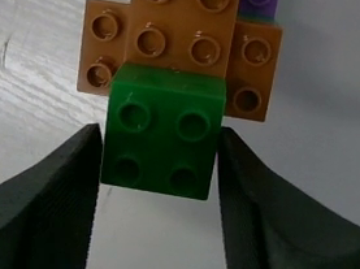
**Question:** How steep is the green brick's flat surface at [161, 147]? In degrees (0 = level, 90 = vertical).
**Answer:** 2 deg

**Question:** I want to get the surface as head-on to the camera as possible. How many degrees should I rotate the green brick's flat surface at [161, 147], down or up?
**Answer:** Turn it 22 deg up

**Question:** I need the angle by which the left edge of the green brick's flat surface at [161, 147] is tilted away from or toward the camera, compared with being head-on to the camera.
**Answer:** 5 deg away

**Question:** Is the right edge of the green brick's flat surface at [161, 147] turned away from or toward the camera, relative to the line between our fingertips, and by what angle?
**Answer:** 2 deg toward

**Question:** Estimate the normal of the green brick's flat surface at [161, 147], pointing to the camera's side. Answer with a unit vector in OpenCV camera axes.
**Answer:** (-0.05, 0.35, -0.93)

